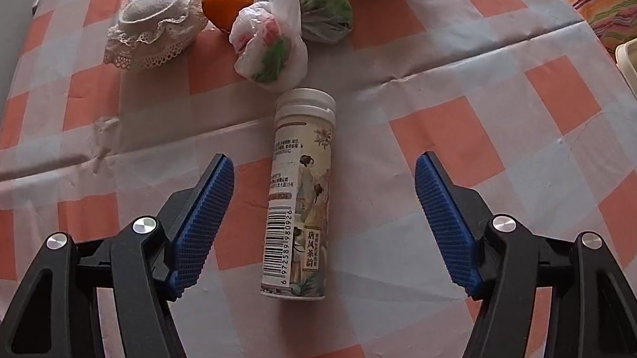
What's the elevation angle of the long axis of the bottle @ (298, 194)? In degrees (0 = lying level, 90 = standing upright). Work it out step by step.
Ends: lower (290, 299); upper (307, 88)
Axis, upper to lower (right, down, forward): (-0.06, 0.96, -0.28)
Up: (-0.04, -0.28, -0.96)
Result: 0 degrees
